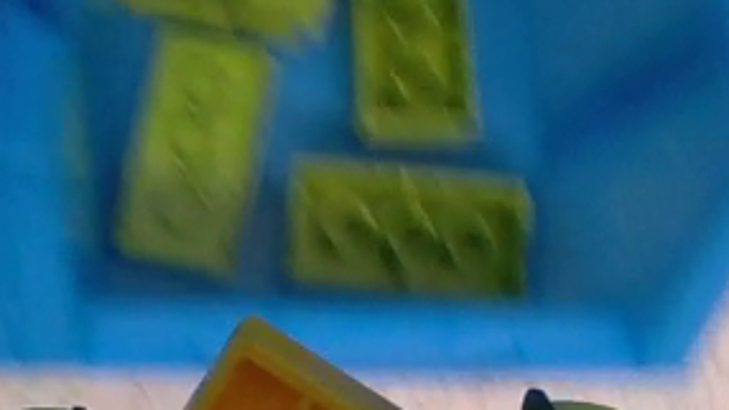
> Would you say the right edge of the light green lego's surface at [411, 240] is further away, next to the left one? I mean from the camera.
yes
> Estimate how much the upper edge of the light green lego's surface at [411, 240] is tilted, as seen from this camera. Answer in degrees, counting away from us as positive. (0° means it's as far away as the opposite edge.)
3
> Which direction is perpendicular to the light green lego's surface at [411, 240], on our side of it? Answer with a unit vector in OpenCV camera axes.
[0.11, -0.09, -0.99]
